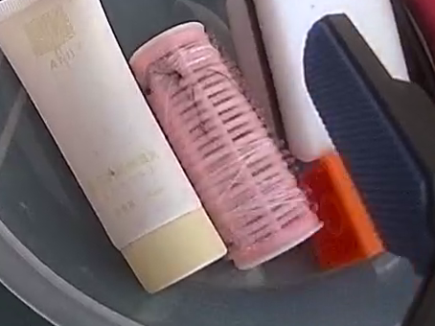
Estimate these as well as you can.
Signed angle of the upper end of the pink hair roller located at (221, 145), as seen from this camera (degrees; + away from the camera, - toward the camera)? 7
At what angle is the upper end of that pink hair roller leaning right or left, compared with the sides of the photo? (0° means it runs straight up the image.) 29 degrees left
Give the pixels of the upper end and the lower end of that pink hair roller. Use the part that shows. (160, 33) and (282, 254)
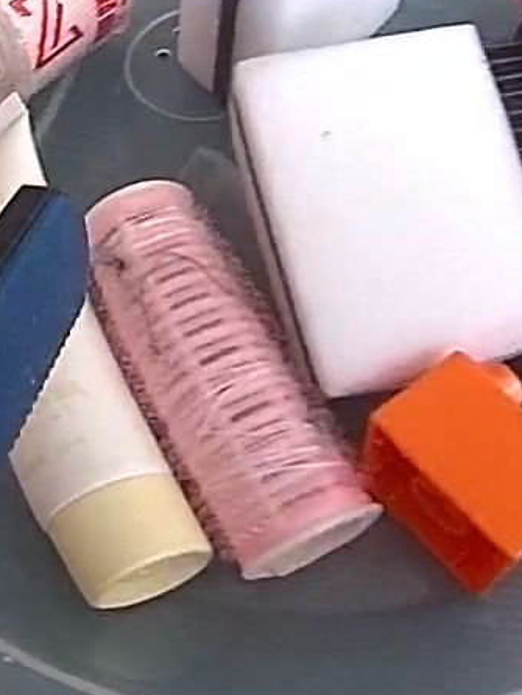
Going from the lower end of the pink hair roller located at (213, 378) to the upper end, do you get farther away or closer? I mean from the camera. Farther away
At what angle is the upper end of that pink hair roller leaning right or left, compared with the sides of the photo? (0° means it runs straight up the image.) 27 degrees left
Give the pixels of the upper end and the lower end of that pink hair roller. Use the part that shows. (124, 188) and (312, 562)
